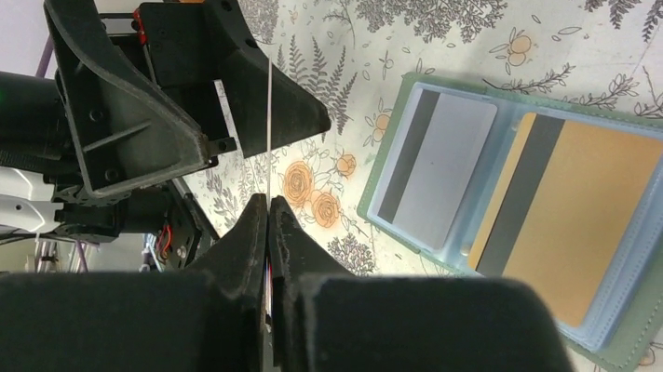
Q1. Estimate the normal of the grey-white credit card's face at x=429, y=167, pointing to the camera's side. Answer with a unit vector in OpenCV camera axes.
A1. [-0.71, -0.10, -0.70]

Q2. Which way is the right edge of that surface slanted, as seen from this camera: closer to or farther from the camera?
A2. closer

